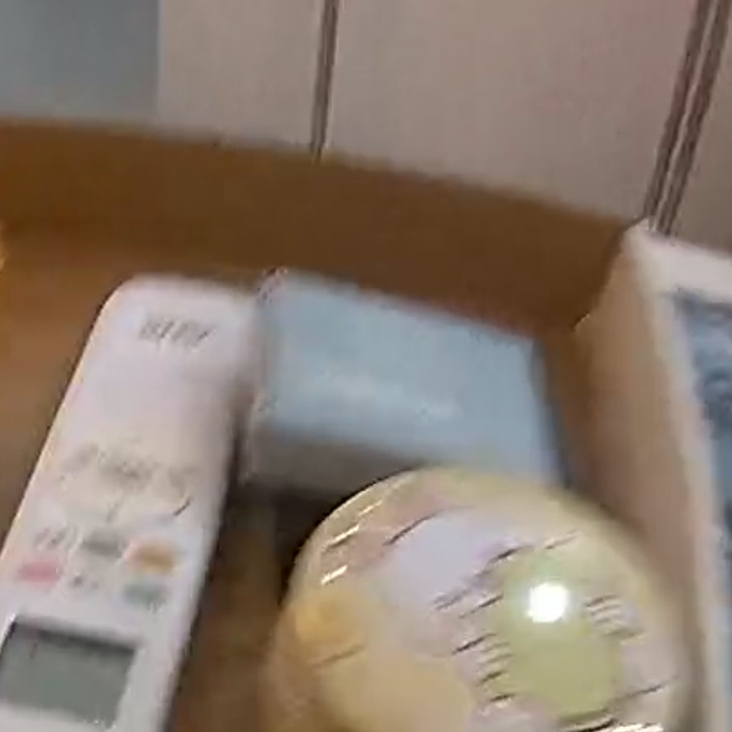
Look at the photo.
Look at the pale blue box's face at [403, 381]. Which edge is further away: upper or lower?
the upper edge
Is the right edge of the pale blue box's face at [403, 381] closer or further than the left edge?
further
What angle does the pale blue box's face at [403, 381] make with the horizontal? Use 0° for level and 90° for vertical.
13 deg
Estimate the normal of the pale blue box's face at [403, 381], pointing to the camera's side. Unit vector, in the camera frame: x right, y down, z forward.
[0.36, -0.69, -0.62]
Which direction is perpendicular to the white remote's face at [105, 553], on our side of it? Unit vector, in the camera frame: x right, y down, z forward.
[0.16, -0.76, -0.64]
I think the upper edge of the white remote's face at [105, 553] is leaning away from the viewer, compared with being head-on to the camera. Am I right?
yes
